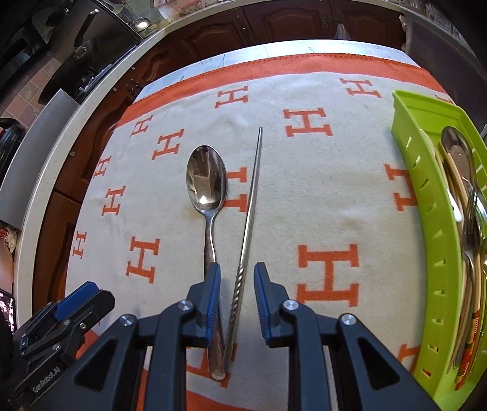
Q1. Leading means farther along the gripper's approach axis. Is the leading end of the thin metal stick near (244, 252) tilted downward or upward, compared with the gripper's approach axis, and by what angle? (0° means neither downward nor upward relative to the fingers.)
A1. 57 degrees up

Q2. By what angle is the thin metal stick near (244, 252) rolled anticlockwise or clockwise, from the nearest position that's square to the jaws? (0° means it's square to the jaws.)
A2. 11 degrees clockwise

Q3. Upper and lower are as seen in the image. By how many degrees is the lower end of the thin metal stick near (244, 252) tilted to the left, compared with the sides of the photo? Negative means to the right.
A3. 9

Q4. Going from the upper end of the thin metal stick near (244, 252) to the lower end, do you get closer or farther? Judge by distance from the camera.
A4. Closer

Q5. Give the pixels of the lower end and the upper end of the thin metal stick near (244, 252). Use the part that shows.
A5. (223, 376) and (261, 126)

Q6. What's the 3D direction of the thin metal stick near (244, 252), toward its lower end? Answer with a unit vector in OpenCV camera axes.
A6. [-0.14, 0.91, -0.38]

